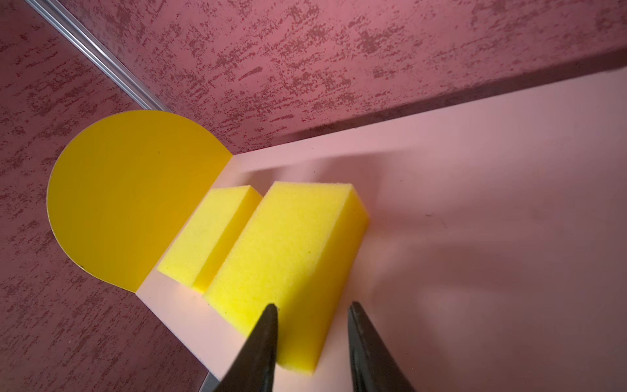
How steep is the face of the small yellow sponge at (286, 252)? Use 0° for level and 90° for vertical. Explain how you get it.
Normal (right, down, forward): (-0.49, -0.57, -0.66)
Up: (-0.50, -0.59, -0.63)
Result: 3°.
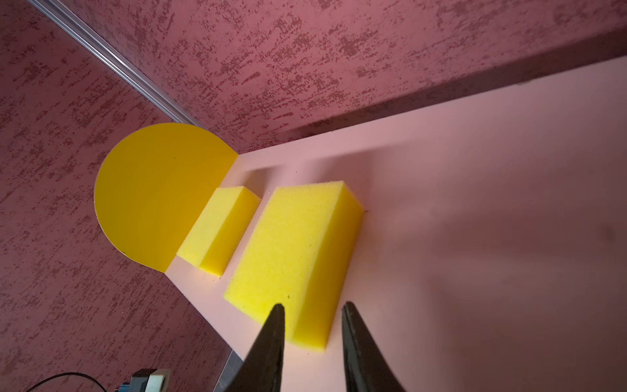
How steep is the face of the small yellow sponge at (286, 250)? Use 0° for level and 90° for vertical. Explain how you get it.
Normal (right, down, forward): (-0.60, -0.52, -0.61)
Up: (-0.59, -0.53, -0.61)
Result: 1°.
